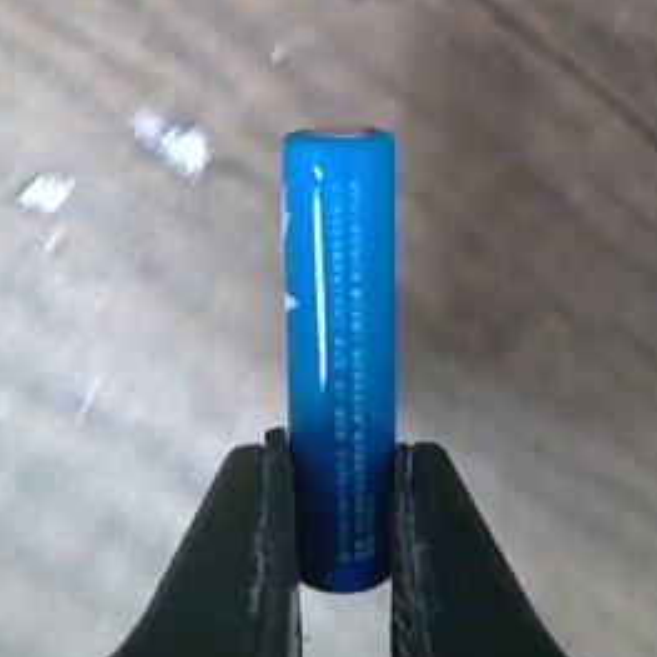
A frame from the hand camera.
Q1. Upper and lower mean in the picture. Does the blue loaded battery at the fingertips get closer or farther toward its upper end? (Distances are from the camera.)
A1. Closer.

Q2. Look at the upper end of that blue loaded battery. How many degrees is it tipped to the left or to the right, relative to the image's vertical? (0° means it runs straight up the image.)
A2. Left by 1°.

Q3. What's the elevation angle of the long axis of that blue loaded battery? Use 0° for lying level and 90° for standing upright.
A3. 4°.

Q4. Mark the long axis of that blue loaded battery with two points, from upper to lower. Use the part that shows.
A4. (341, 128) and (347, 590)

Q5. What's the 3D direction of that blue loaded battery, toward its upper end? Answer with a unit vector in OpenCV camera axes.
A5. [-0.02, -0.95, -0.31]

